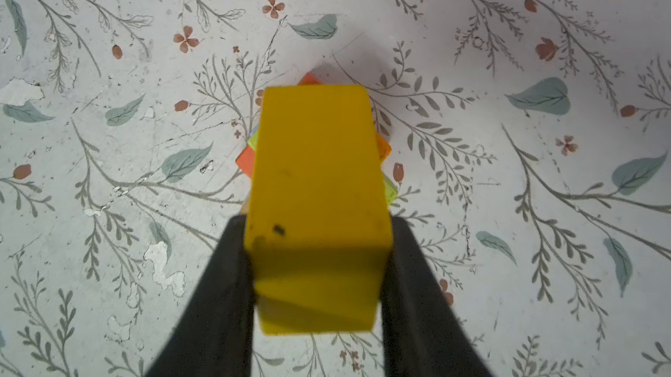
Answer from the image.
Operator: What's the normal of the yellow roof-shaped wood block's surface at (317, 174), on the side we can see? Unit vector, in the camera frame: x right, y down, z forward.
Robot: [0.03, -0.54, -0.84]
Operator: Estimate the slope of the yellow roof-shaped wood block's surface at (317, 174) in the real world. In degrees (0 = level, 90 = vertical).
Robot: 49°
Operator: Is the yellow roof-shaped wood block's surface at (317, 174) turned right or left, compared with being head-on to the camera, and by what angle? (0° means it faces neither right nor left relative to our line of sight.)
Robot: 0°
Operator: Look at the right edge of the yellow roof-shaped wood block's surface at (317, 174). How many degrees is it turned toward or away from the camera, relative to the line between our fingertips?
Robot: 0°
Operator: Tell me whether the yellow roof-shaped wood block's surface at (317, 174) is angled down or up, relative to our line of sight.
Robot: up
